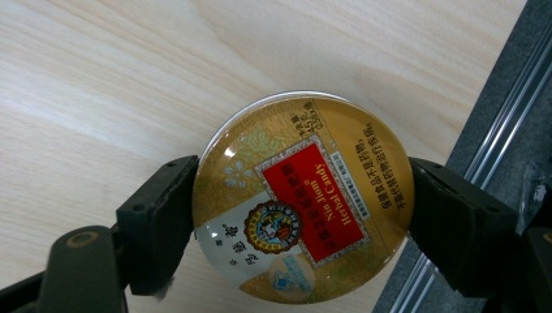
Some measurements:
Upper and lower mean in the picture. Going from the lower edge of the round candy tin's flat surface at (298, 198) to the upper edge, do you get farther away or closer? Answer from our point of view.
closer
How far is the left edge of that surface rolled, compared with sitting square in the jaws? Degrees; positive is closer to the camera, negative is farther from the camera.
4
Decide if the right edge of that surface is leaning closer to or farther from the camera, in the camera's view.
farther
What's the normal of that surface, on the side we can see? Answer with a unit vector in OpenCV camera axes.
[0.08, 0.22, -0.97]
